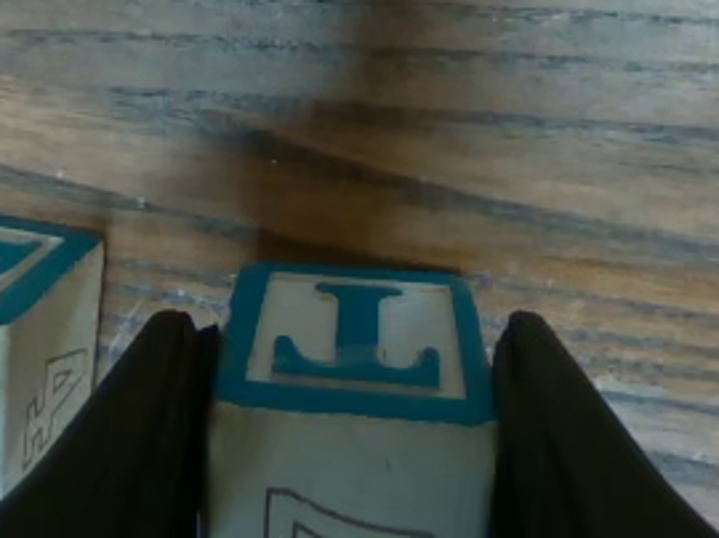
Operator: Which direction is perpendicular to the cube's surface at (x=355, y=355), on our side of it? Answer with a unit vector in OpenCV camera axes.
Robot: (0.07, -0.89, -0.46)
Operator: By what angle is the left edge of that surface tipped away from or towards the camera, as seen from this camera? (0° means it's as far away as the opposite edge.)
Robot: 7 deg towards the camera
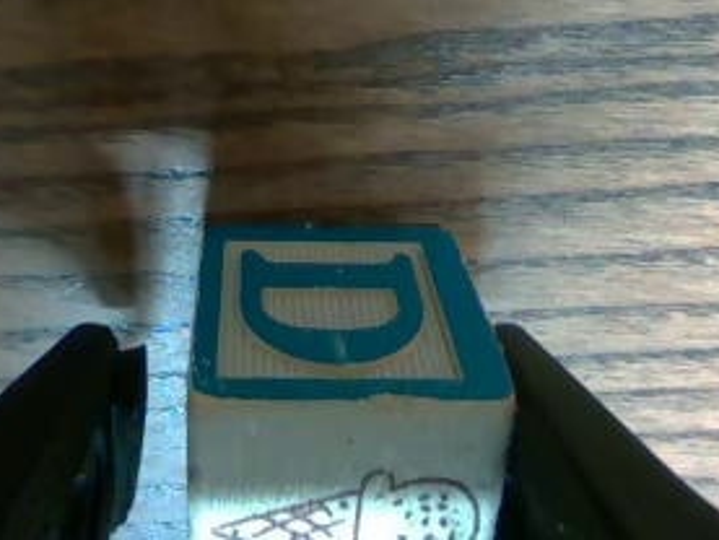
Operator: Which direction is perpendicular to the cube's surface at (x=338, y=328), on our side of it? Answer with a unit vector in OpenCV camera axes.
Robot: (0.05, -0.80, -0.60)
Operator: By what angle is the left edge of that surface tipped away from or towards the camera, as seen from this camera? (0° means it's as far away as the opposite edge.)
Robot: 3 deg towards the camera
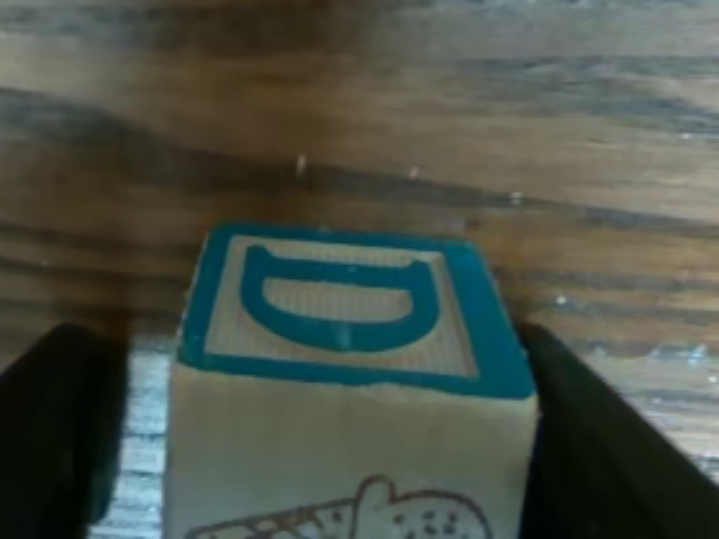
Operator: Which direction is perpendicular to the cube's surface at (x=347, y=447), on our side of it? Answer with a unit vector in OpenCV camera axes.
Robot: (0.06, 0.34, -0.94)
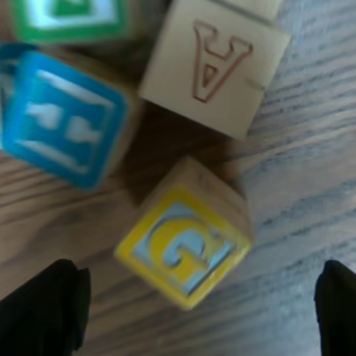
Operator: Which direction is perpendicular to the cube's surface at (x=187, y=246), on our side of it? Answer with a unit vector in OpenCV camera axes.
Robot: (-0.11, 0.32, -0.94)
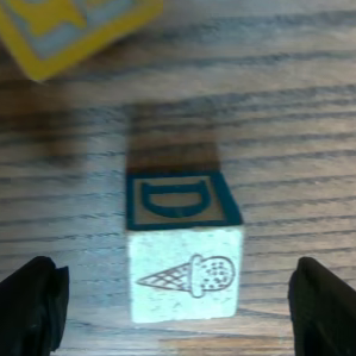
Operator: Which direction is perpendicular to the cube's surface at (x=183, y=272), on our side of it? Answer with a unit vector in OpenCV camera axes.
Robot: (0.10, 0.48, -0.87)
